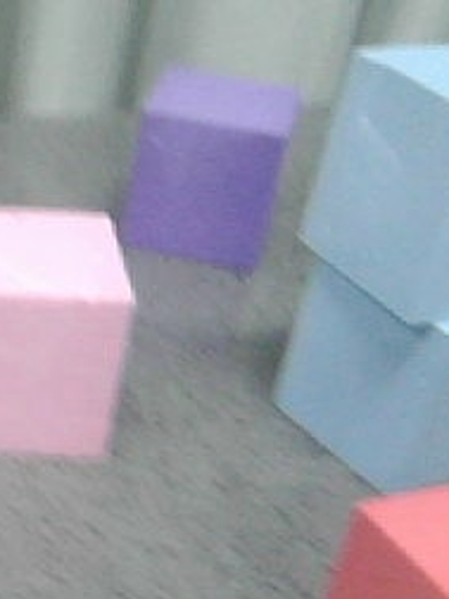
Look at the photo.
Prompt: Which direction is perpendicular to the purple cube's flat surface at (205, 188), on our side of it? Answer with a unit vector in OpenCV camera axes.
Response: [-0.18, 0.43, -0.88]

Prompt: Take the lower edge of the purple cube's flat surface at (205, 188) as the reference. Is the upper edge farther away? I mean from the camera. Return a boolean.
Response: False

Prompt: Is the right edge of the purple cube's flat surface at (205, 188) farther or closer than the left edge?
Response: Closer

